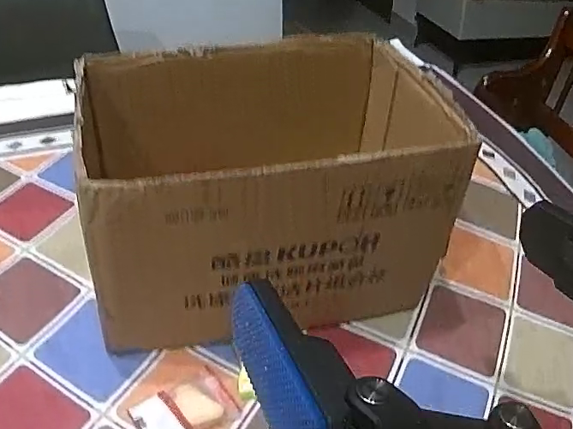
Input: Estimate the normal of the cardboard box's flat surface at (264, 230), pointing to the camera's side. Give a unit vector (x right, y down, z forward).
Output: x=0.27, y=0.68, z=-0.69
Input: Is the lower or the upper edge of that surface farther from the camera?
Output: Lower
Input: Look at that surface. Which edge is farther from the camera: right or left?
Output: Right
